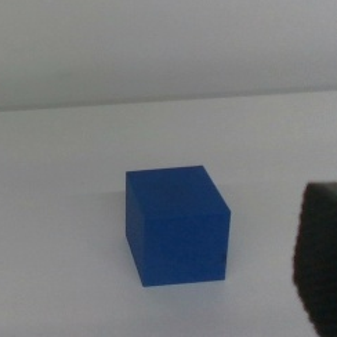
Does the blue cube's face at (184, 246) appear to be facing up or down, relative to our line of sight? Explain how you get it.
Normal (right, down, forward): (0.20, 0.52, -0.83)
Result: Down
